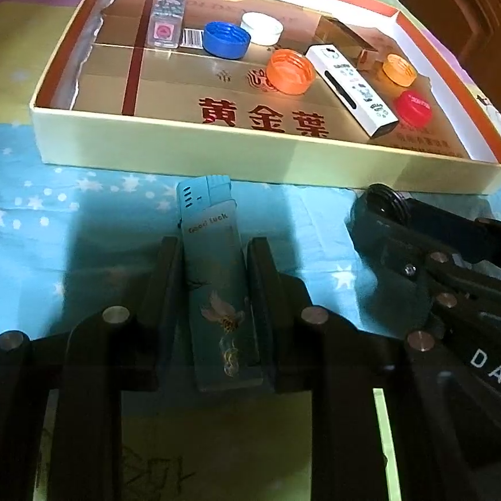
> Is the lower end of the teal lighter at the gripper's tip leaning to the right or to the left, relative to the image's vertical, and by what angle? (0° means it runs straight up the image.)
6° right.
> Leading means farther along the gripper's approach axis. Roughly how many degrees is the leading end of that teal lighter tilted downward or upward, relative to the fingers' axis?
39° up.
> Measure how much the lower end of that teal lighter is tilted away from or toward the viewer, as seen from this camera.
17° toward.
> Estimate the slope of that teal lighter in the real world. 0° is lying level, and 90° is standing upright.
3°.
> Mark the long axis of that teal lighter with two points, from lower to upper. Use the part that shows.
228,389 and 206,176
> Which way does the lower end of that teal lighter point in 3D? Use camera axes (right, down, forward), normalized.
(0.14, 0.93, -0.34)
